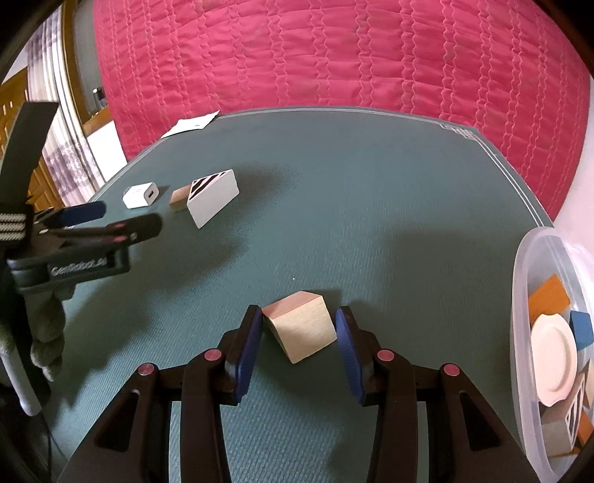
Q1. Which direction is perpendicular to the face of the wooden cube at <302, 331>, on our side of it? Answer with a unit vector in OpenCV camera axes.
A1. (0.33, -0.04, -0.94)

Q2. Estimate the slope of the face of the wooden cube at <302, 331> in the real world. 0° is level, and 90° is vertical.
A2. 47°

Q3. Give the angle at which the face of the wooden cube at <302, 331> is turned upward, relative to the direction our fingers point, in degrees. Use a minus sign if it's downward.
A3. 15

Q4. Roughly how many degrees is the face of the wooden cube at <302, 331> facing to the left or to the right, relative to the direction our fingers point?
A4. to the right by 20°

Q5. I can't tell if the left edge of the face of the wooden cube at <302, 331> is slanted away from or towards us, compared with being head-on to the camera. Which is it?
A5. towards us

